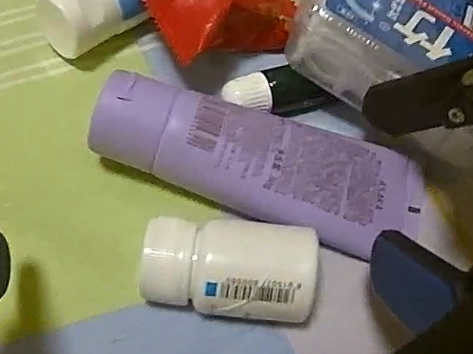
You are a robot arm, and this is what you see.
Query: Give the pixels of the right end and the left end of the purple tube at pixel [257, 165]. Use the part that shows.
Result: [420, 222] and [95, 106]
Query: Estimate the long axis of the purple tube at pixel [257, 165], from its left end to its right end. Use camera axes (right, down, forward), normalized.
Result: x=0.93, y=0.34, z=0.14
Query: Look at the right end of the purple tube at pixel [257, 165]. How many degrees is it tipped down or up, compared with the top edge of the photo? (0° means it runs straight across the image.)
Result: 20° down
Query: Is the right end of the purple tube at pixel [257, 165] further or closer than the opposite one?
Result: further
